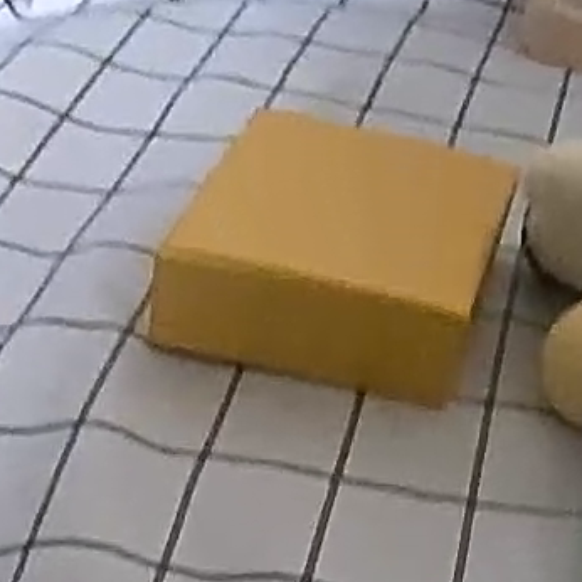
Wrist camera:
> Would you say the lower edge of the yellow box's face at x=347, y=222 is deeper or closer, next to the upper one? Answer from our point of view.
closer
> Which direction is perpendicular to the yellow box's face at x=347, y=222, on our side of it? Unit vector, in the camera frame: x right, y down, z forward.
[0.10, -0.78, -0.62]
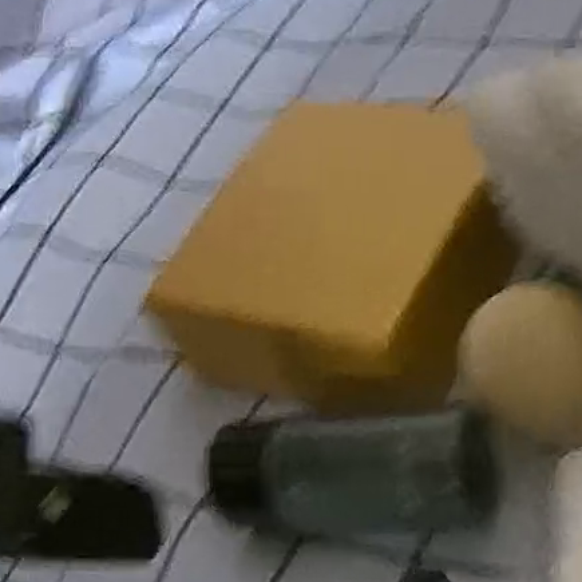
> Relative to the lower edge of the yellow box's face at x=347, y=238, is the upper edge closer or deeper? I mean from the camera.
deeper
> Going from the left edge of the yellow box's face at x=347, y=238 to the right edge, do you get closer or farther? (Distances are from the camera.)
closer
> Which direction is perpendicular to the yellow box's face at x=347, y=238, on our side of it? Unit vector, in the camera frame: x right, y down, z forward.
[-0.41, -0.64, -0.65]
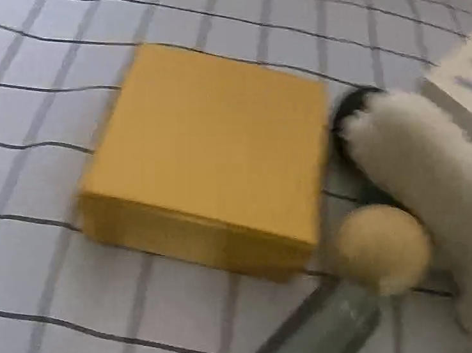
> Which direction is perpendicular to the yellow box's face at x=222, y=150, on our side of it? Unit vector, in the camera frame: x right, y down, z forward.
[0.18, -0.55, -0.82]
